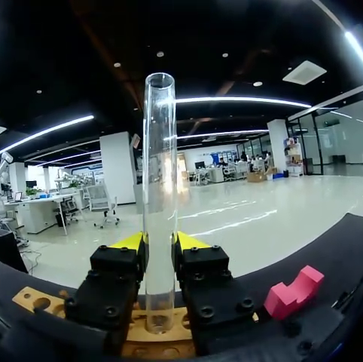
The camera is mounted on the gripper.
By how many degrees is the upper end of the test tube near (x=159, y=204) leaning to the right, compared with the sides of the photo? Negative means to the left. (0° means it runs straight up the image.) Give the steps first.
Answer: Ends: upper (x=161, y=73); lower (x=159, y=333)
Result: 0
